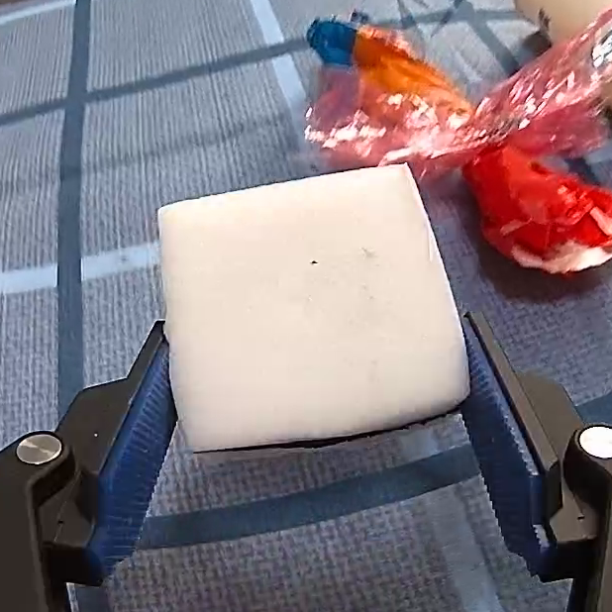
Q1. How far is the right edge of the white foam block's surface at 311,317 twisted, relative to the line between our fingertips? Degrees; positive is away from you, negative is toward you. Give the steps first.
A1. Normal (right, down, forward): (0.00, -0.36, -0.93)
Line between the fingertips: (1.00, 0.00, 0.00)
Result: 0

